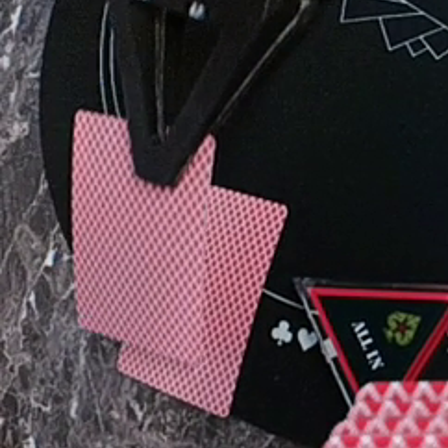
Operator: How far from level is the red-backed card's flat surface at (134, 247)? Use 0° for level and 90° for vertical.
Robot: 26°
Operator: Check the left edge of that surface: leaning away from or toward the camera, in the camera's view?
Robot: Away
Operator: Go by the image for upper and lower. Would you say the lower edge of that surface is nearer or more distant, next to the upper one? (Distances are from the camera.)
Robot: More distant
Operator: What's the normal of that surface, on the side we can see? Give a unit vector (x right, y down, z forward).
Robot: [-0.50, 0.23, -0.83]
